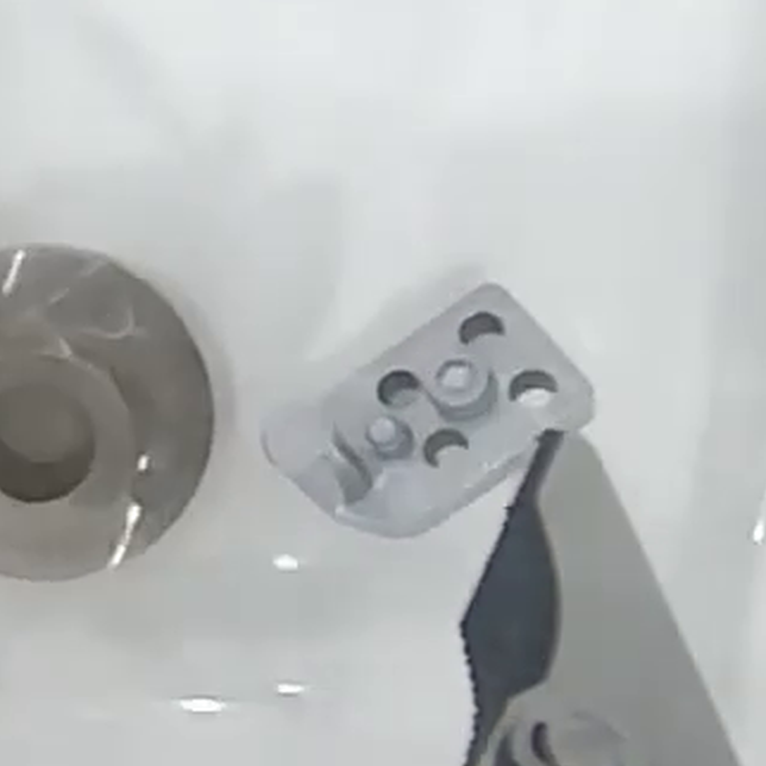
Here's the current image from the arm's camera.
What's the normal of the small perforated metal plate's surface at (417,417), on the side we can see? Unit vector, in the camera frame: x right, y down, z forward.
[0.21, 0.25, -0.95]

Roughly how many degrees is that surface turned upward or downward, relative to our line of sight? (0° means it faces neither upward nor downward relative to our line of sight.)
17° downward

